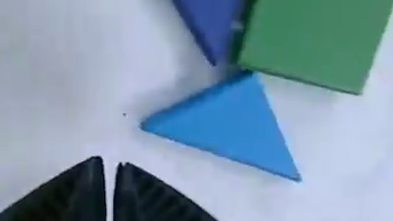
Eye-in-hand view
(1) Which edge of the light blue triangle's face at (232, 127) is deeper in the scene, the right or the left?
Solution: the right edge
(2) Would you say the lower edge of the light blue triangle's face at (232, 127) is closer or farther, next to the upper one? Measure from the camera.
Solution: farther
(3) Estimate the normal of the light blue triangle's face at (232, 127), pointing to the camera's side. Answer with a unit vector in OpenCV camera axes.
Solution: [0.14, 0.18, -0.97]
